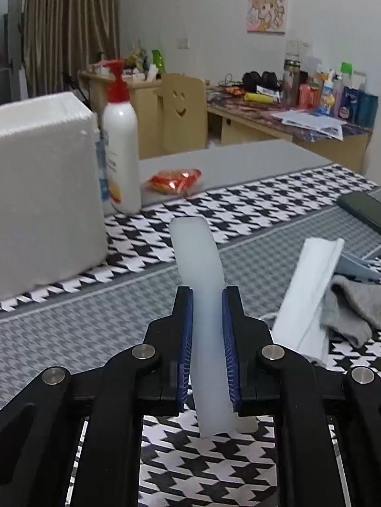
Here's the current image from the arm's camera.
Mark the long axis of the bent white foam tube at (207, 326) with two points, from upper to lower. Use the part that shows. (199, 215) and (215, 436)
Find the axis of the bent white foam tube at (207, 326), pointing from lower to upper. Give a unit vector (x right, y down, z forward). (-0.04, -0.86, 0.52)
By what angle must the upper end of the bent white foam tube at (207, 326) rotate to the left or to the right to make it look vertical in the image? Turn it to the right by 4°.
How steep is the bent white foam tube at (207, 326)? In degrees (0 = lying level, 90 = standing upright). 19°.
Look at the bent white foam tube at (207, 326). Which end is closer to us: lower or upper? The lower end.
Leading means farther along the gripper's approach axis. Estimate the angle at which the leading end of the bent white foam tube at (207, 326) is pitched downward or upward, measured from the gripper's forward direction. Upward by 37°.
